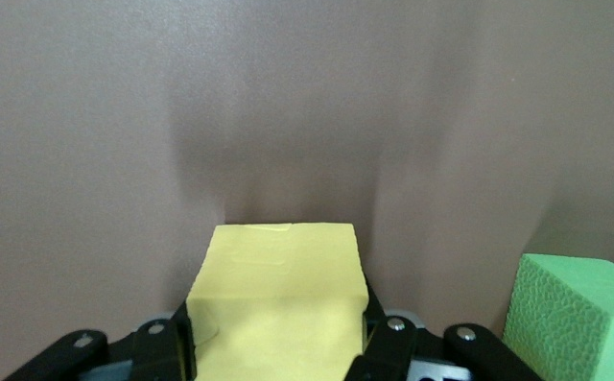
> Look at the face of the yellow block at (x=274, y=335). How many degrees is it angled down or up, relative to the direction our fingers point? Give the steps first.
Normal (right, down, forward): x=0.02, y=0.28, z=-0.96
Fingers: x=0.00, y=-0.22, z=0.98
Result: Down by 4°
